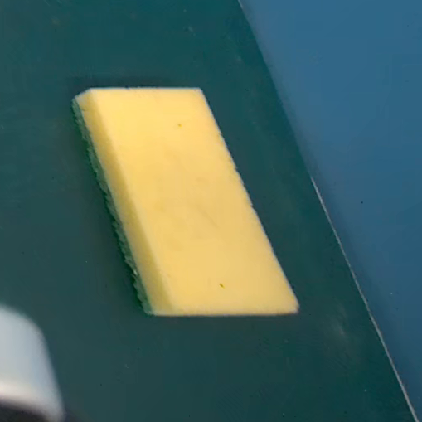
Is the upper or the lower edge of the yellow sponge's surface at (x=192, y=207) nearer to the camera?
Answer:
the lower edge
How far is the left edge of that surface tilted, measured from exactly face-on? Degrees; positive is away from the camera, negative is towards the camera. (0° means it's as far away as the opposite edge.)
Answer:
-40
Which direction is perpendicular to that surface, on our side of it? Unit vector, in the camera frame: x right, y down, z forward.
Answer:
x=0.64, y=-0.26, z=-0.72
